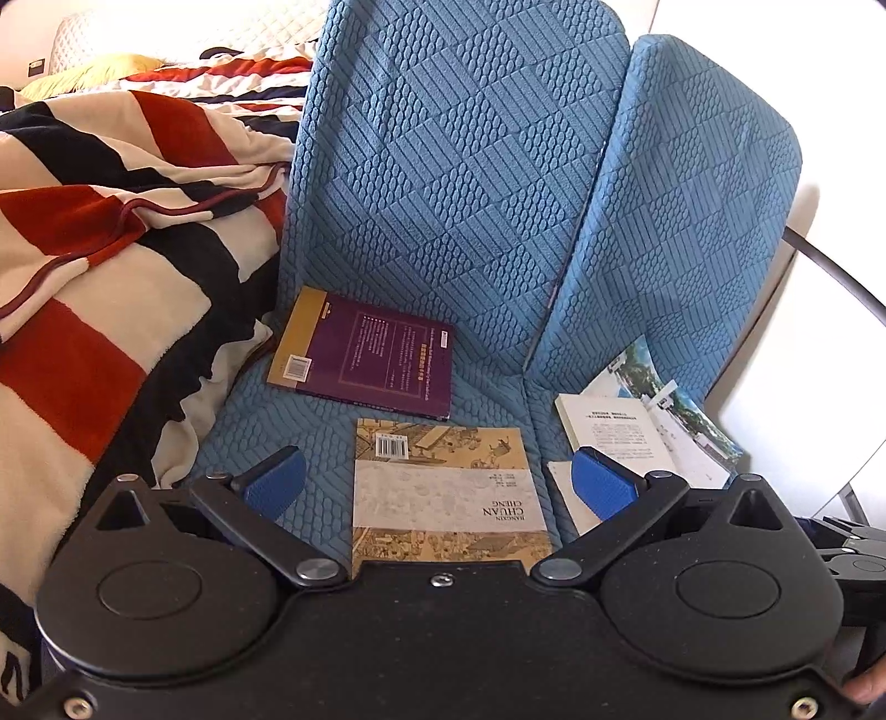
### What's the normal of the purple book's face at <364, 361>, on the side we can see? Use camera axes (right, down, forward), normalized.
(0.27, -0.60, -0.75)

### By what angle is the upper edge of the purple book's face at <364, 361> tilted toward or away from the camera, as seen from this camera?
away by 37 degrees

